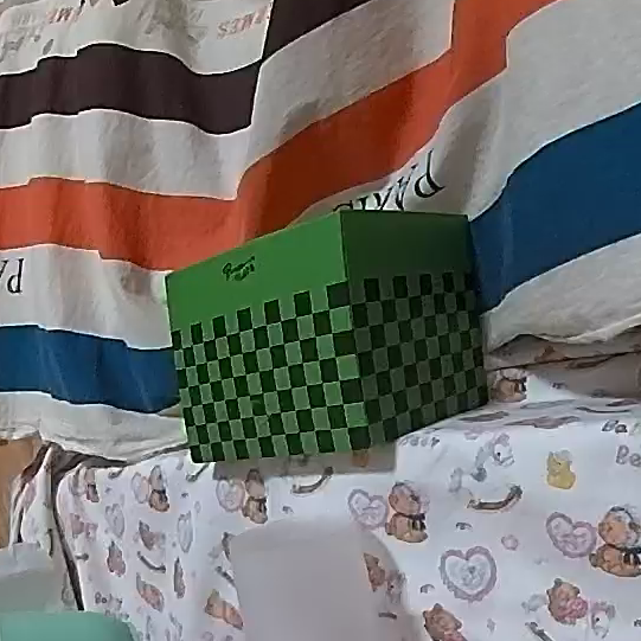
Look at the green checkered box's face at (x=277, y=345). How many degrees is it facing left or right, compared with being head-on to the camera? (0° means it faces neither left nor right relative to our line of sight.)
left by 46°
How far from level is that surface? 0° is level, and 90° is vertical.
86°
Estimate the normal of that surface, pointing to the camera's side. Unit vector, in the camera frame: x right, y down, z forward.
x=-0.68, y=0.10, z=-0.73
